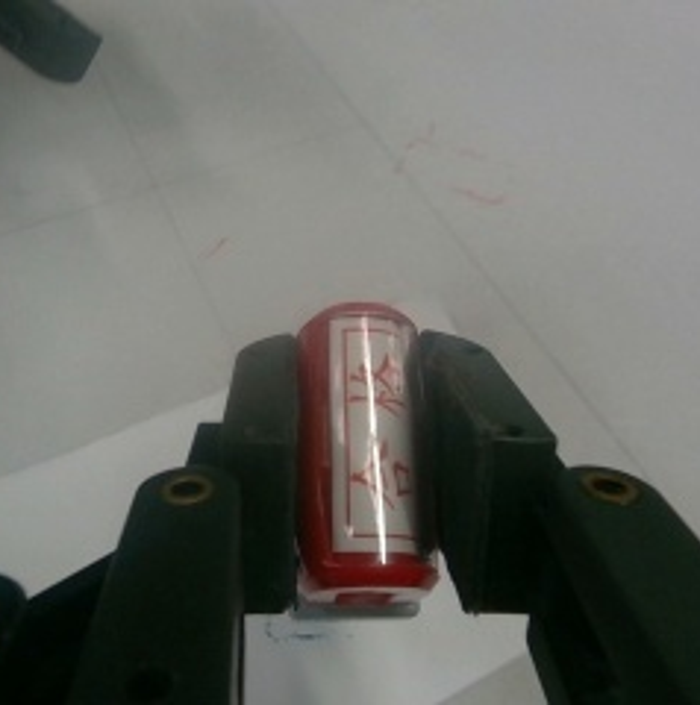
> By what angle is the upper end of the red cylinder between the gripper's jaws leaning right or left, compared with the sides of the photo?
Left by 4 deg.
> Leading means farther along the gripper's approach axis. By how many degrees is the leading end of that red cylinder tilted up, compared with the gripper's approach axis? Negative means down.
45
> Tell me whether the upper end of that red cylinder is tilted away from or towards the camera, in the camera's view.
Away from the camera.
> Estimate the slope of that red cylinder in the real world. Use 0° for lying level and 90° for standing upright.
6 deg.
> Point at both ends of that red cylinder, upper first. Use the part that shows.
<353, 303> and <372, 609>
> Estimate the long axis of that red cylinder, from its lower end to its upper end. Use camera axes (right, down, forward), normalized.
[-0.05, -0.89, 0.45]
